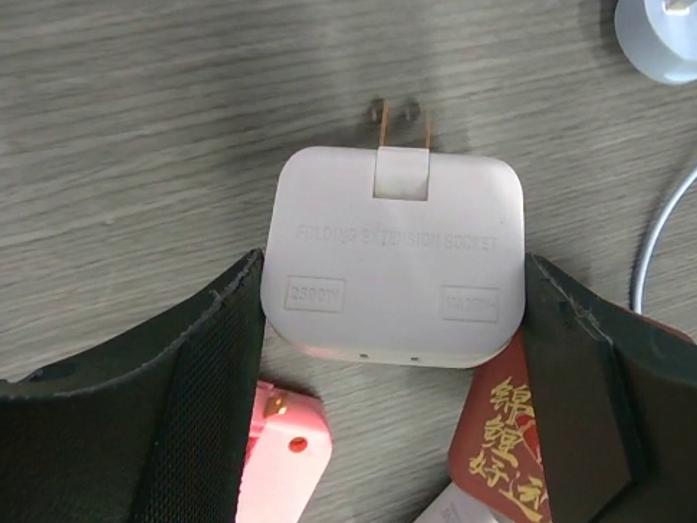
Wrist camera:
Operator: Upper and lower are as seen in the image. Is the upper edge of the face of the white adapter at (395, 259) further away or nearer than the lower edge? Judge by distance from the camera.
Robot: further away
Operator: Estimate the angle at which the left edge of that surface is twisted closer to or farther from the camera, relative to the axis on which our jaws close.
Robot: 2 degrees closer to the camera
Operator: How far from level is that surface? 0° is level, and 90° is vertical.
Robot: 42 degrees
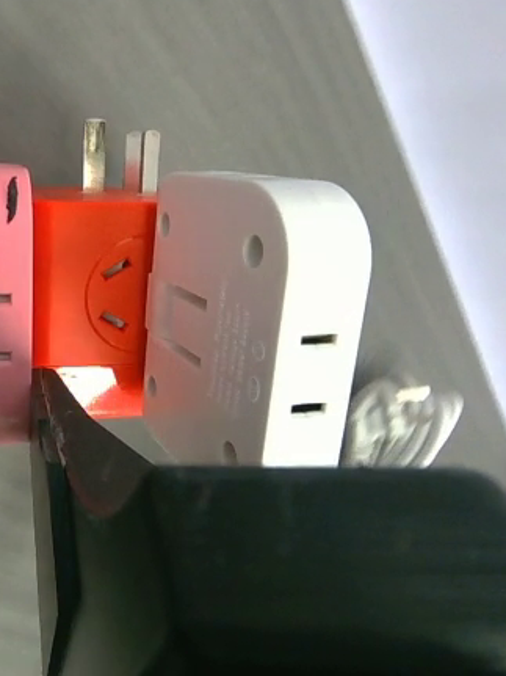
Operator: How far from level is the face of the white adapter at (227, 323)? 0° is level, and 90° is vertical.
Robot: 69 degrees
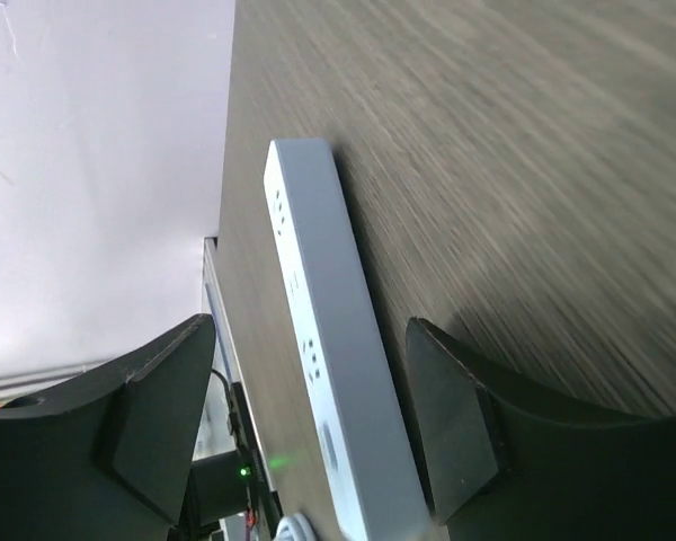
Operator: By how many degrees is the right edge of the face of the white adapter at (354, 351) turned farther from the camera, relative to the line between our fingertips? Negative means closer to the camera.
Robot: 7
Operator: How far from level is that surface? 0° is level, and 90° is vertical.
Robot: 78 degrees
